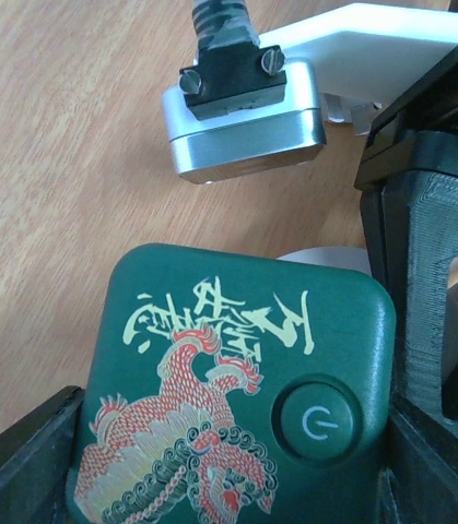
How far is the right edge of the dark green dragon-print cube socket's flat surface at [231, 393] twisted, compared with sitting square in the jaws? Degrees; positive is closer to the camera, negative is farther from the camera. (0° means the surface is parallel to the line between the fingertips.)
5
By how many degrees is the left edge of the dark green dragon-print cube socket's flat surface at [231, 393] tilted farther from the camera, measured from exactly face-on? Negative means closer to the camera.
5
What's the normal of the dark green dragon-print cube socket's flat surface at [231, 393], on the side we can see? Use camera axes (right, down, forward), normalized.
(-0.09, -0.19, -0.98)
